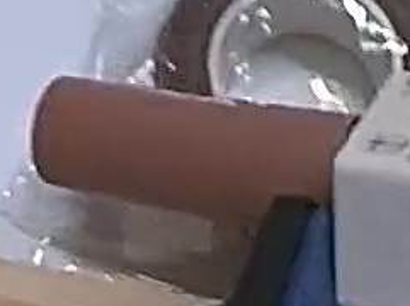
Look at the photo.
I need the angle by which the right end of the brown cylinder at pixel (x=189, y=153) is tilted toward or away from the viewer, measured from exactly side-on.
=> Toward by 28 degrees.
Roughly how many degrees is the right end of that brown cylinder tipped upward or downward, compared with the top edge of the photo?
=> Down by 7 degrees.
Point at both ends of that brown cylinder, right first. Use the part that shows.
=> (x=348, y=171) and (x=31, y=131)
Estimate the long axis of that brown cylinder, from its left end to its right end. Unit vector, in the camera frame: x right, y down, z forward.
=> [0.89, 0.10, -0.44]
